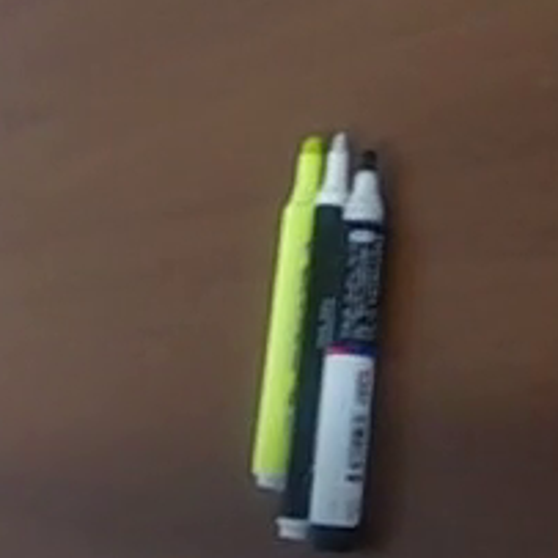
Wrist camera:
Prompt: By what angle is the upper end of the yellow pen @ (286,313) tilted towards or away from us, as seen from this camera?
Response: away by 6°

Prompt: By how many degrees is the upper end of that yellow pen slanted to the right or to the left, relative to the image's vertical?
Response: right by 7°

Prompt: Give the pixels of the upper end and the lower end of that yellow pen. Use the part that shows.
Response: (307,137) and (264,489)

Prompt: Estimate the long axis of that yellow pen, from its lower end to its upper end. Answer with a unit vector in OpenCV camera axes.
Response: [0.12, -0.98, 0.13]

